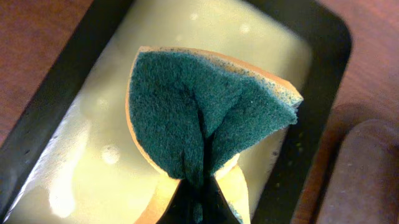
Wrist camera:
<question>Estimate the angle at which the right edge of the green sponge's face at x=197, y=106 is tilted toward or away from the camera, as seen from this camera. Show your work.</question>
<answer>Normal (right, down, forward): (-0.03, -0.02, -1.00)
Result: 3° toward</answer>
